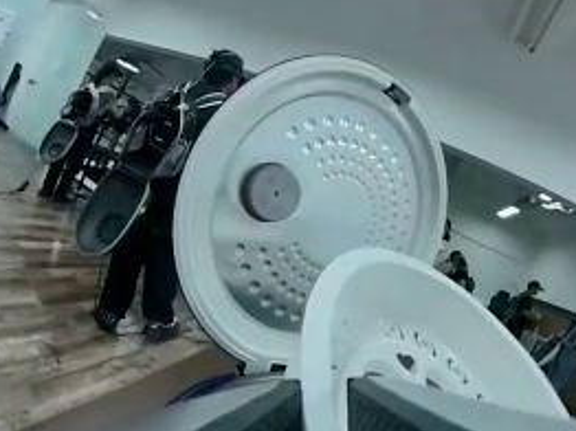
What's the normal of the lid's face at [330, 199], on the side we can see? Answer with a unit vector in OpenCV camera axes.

[0.47, 0.22, -0.86]

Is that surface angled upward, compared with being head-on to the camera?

No

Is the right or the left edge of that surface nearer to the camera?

The left edge

